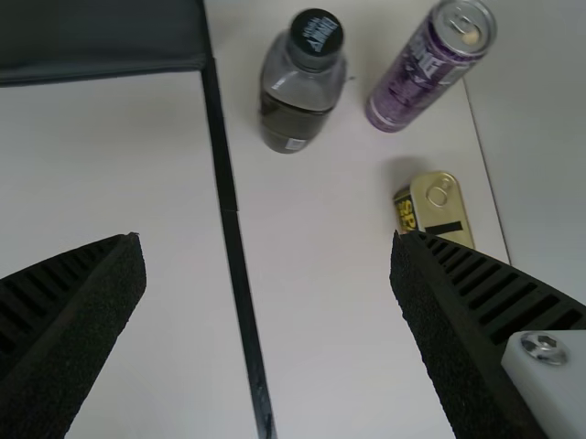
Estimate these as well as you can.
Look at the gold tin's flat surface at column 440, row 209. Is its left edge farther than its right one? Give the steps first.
Normal (right, down, forward): (0.11, -0.14, -0.98)
Result: Nope.
